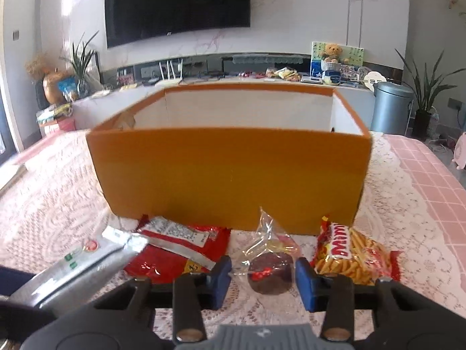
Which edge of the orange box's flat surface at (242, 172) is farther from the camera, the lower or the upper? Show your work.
Normal (right, down, forward): [-0.20, 0.51, -0.84]
Result: The lower edge
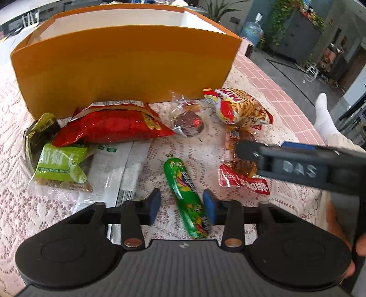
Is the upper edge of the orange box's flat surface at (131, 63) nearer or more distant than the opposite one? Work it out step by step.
Normal (right, down, forward): [0.36, 0.80, -0.47]
Result: Nearer
